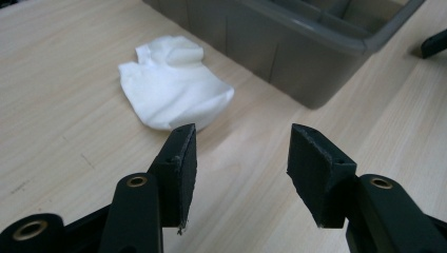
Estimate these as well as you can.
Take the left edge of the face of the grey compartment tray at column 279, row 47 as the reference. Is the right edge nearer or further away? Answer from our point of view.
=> nearer
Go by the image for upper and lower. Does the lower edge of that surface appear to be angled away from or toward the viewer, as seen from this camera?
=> away
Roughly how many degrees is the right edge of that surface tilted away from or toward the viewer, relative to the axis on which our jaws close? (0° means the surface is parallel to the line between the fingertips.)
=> 43° toward
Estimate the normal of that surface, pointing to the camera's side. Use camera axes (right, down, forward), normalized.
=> x=-0.68, y=0.65, z=-0.34
